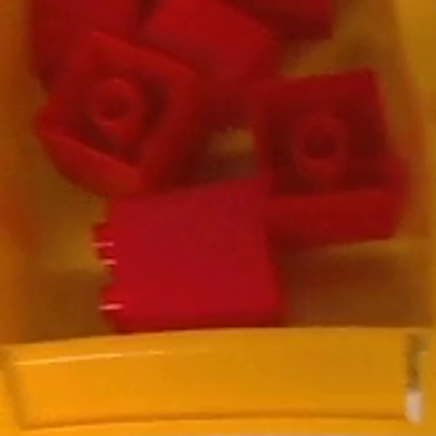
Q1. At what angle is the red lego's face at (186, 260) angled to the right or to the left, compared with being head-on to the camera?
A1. 8° left

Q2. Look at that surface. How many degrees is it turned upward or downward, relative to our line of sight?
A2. 14° up

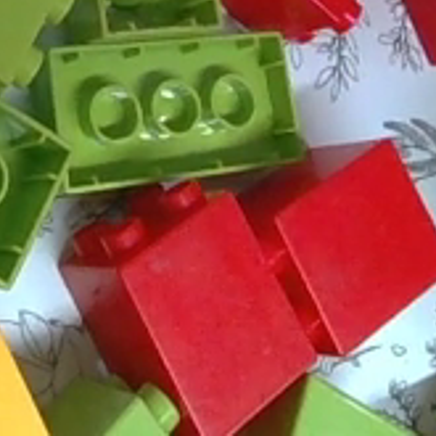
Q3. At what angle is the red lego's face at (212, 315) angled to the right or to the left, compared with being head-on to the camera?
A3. 30° right

